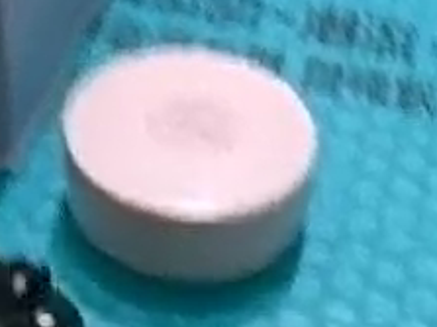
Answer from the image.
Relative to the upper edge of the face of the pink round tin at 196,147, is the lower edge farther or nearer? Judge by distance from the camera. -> nearer
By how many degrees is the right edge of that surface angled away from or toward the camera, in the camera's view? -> away by 5°
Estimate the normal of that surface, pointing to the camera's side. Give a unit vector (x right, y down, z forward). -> (0.08, -0.72, -0.69)
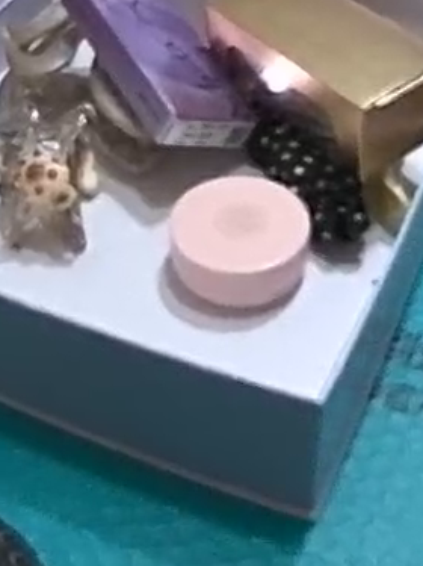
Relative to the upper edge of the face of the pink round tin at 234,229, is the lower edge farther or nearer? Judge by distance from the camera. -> nearer
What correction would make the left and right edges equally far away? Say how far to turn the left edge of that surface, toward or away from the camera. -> turn it toward the camera by 2°
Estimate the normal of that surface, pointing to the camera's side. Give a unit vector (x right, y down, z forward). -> (-0.04, -0.64, -0.77)
